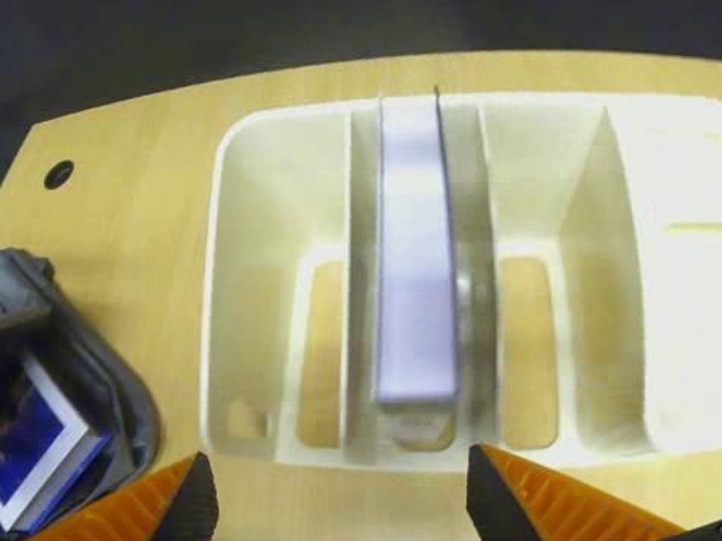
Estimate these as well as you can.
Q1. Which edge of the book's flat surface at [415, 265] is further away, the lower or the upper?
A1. upper

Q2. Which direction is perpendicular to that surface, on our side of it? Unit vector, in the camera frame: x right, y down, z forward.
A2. [-0.10, -0.45, -0.89]

